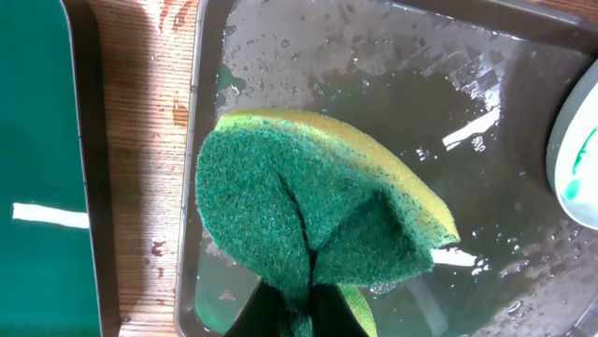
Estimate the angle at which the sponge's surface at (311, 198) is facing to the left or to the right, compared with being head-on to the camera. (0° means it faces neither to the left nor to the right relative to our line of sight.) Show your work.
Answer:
Normal (right, down, forward): x=-0.07, y=0.13, z=-0.99
Result: 2° to the left
